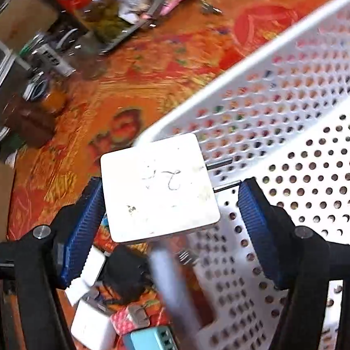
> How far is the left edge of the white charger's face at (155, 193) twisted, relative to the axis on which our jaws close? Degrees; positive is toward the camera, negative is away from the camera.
-8
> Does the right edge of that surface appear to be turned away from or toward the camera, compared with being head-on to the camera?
Toward the camera.
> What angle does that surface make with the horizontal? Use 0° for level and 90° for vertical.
25 deg.
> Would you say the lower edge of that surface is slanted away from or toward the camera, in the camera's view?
Toward the camera.
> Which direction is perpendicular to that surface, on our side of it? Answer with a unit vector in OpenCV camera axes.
(-0.11, -0.32, -0.94)
